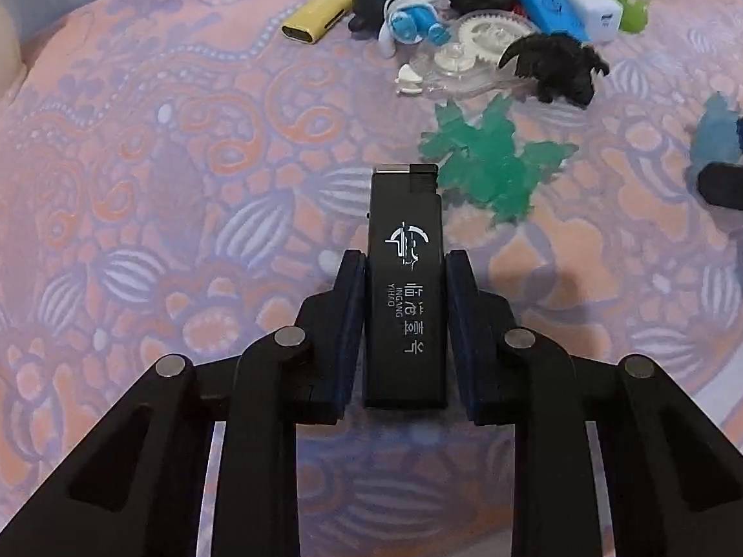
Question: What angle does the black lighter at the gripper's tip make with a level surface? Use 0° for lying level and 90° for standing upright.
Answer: 3°

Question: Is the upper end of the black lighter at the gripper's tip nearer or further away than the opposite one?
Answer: further away

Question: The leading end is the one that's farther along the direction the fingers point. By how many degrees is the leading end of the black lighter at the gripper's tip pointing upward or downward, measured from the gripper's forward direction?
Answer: 42° up

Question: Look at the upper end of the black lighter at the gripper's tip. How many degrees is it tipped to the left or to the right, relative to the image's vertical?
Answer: 0°

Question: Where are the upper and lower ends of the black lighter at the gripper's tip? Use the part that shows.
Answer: (407, 164) and (405, 409)

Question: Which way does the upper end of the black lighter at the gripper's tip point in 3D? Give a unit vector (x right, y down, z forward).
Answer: (0.04, -0.96, 0.27)

